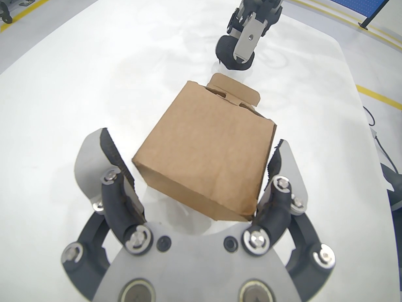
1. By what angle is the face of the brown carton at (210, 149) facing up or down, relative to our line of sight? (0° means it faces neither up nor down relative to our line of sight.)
Up by 25 degrees
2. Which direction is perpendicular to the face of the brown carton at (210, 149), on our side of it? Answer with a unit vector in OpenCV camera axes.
(0.18, -0.41, -0.89)
